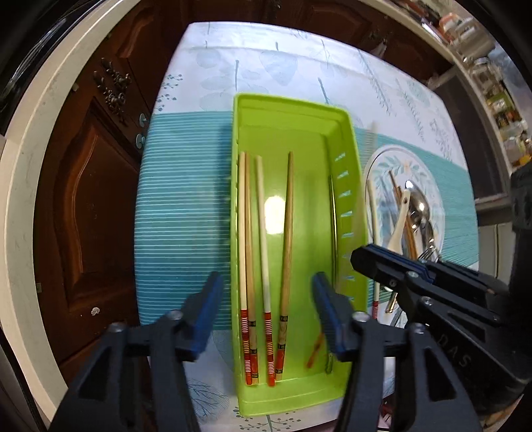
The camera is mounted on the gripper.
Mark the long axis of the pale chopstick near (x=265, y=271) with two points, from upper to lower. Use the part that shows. (x=258, y=155) and (x=272, y=386)
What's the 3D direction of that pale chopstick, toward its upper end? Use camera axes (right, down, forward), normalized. (-0.06, -0.99, 0.16)
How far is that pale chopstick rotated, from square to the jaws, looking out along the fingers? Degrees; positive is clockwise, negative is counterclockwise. -4
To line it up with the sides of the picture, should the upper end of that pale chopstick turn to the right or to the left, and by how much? Turn it 3° to the right
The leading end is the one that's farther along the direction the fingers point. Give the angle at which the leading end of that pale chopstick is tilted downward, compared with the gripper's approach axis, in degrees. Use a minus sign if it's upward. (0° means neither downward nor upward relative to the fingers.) -68
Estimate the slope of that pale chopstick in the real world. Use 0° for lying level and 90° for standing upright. 0°
